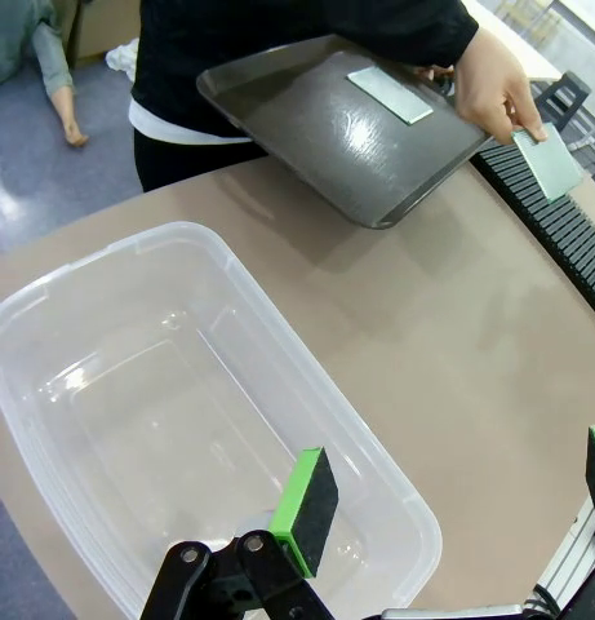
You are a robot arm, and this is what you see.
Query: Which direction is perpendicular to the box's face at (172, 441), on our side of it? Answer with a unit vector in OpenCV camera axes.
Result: [0.30, -0.48, -0.82]
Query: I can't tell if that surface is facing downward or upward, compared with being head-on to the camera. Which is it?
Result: Up
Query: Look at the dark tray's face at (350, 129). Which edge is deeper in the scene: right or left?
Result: Right
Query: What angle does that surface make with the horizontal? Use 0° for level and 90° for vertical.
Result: 2°
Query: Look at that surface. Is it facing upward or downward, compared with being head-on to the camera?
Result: Up
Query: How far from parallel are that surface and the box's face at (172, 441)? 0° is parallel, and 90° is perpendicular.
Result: 2°
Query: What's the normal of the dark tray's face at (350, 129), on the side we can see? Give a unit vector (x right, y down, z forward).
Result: [0.28, -0.46, -0.84]
